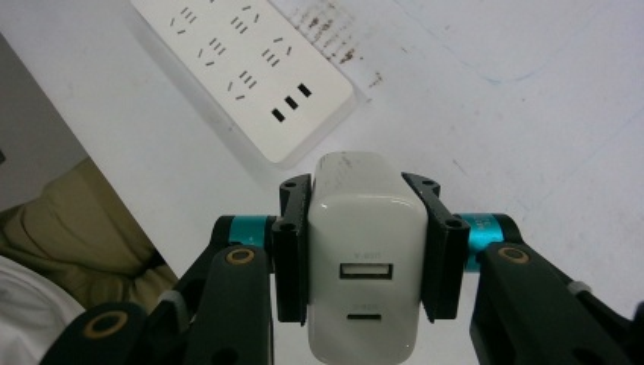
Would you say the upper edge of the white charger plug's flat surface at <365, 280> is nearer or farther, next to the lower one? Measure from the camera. nearer
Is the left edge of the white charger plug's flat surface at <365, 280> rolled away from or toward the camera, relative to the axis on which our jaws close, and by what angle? 1° away
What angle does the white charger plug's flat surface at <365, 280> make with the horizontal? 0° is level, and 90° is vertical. 25°
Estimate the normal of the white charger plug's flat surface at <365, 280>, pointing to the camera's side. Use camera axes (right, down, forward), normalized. x=-0.02, y=0.29, z=-0.96
